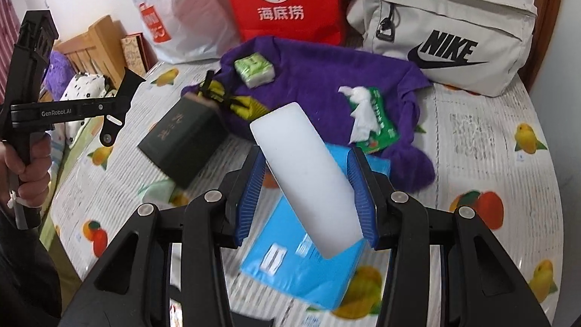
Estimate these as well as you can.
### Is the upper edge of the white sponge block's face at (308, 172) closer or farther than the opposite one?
farther

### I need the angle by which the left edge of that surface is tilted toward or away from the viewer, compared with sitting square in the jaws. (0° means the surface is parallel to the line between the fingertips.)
6 deg away

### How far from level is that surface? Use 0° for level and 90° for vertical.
14 deg

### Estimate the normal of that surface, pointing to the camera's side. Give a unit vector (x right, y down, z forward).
[-0.16, -0.28, -0.95]

